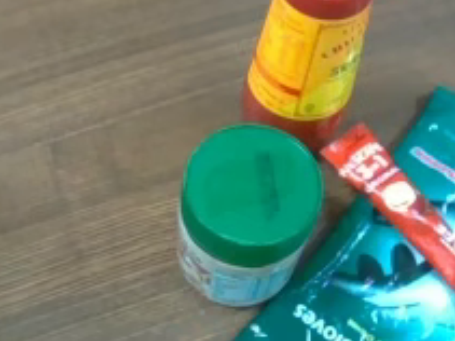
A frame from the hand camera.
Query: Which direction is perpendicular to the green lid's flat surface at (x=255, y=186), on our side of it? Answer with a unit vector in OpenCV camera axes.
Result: (0.06, -0.49, -0.87)
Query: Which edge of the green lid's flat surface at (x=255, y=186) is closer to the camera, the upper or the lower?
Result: lower
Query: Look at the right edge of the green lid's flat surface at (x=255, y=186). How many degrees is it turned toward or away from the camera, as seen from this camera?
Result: 6 deg away
